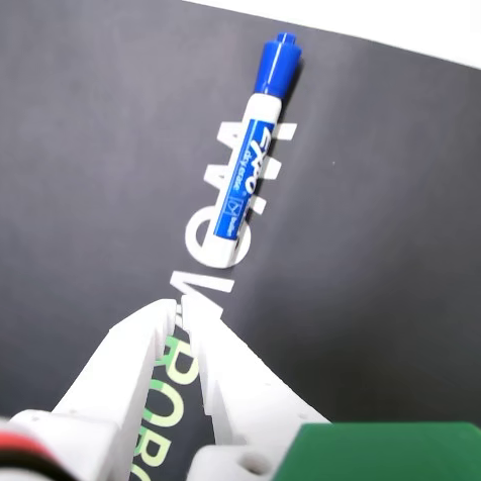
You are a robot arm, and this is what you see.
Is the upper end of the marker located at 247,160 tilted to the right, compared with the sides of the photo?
Yes
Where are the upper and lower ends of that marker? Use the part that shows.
288,33 and 212,265
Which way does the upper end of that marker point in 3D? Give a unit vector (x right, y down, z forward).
(0.31, -0.92, -0.23)
